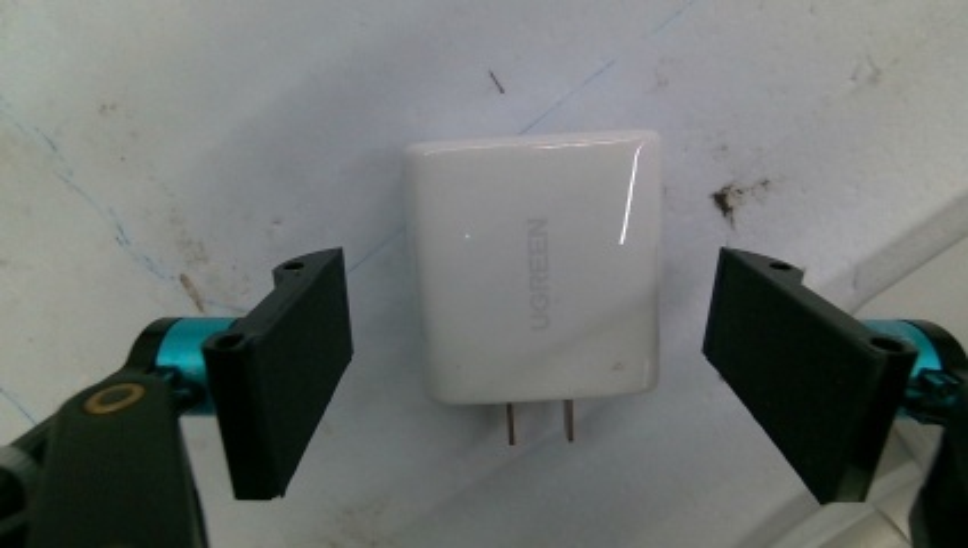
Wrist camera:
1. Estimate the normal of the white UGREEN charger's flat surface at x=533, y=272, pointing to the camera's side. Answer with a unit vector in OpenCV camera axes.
[-0.01, 0.17, -0.99]
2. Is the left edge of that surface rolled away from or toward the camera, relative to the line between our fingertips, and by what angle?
1 deg away
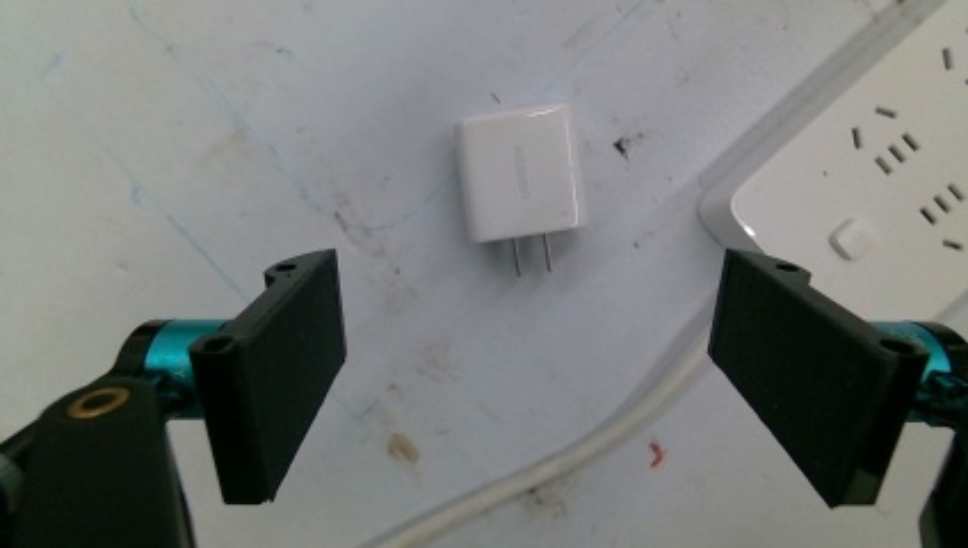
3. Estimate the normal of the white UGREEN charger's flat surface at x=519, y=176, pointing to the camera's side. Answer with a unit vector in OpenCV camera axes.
[-0.03, 0.01, -1.00]
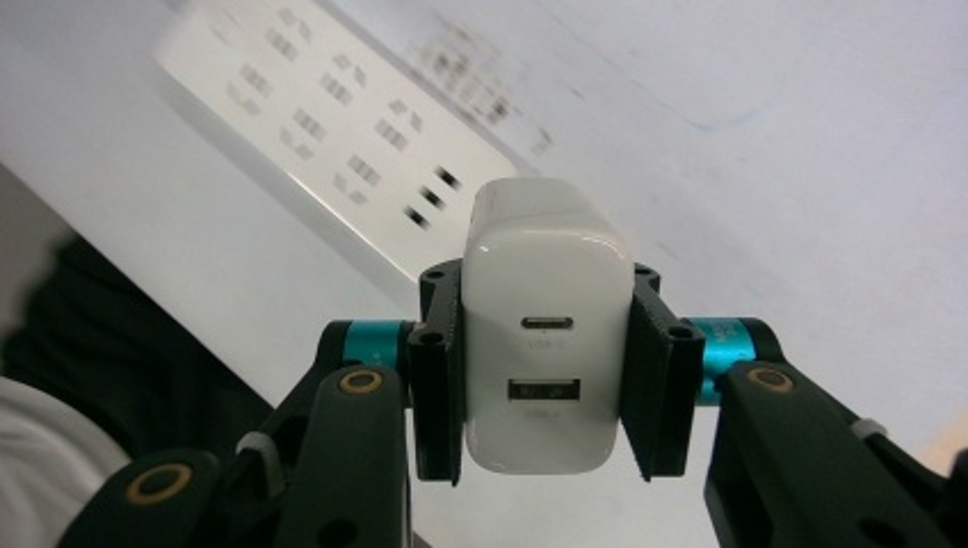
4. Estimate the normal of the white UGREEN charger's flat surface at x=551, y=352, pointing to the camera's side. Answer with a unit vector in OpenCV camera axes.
[0.00, 0.30, -0.95]
